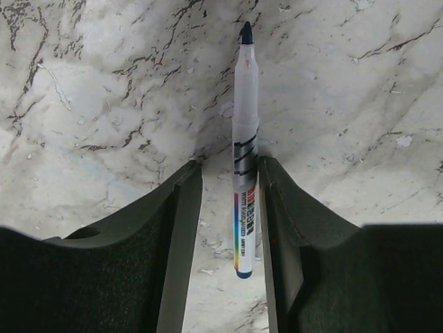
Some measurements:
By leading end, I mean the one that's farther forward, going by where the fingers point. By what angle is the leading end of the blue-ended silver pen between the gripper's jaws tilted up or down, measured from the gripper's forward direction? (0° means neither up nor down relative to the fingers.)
Up by 72 degrees.
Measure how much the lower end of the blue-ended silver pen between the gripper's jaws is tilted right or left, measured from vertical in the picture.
0 degrees.
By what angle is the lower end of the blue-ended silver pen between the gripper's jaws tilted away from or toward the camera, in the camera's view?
Away from the camera by 42 degrees.
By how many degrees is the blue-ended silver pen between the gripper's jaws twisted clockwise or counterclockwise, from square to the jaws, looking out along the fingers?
0 degrees.
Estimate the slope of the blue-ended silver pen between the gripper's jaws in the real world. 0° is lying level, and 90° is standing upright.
4 degrees.
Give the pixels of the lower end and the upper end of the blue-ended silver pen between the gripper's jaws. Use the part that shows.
(245,277) and (246,22)
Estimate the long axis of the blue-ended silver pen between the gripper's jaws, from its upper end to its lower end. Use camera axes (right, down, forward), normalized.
[0.04, 0.77, 0.63]
